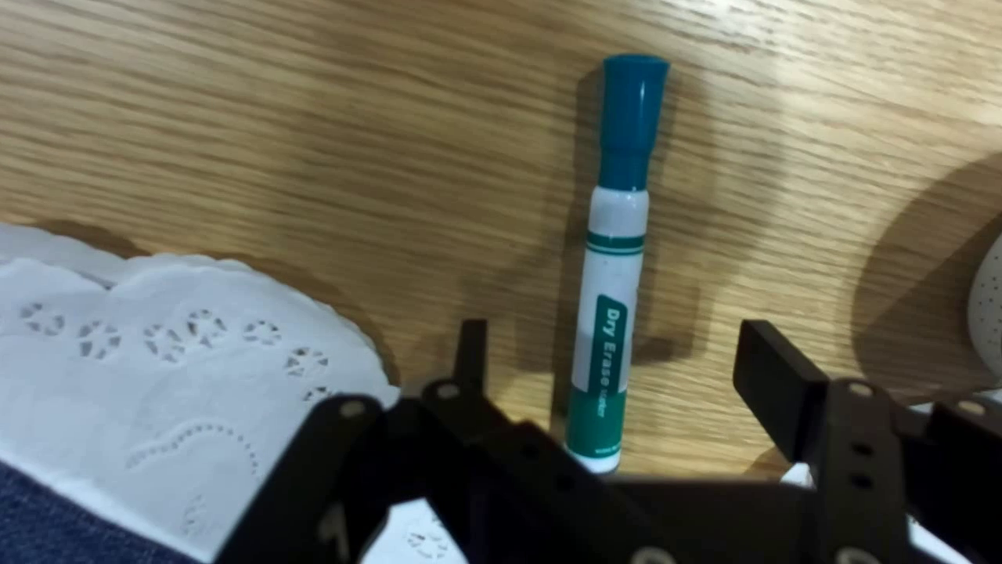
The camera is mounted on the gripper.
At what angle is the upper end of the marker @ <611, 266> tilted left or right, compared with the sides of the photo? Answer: right by 6°
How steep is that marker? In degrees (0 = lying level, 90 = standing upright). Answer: 1°
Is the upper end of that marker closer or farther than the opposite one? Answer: closer
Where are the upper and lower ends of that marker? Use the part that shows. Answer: <635, 54> and <589, 471>
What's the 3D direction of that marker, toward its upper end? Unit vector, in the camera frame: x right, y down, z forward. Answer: x=0.03, y=-0.93, z=-0.37
